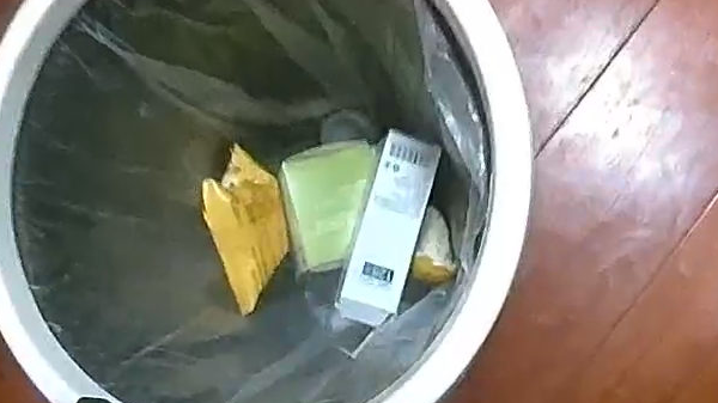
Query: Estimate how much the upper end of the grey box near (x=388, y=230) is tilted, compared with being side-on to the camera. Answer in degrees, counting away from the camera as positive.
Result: 10
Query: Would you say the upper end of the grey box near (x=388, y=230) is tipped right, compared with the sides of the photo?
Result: Yes
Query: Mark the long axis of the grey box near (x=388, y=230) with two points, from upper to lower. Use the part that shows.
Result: (x=414, y=136) and (x=363, y=324)
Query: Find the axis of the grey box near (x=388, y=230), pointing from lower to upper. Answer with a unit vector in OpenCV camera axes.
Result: x=0.27, y=-0.94, z=0.20
